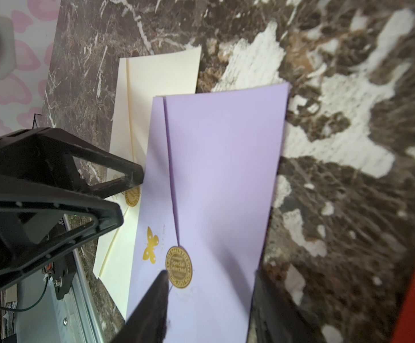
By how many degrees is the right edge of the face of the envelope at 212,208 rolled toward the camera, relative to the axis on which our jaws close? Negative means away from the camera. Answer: 38
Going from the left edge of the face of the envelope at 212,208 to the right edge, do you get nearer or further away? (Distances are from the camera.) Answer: nearer
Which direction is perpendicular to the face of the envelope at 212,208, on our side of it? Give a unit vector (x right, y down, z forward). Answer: (-0.62, -0.03, -0.78)
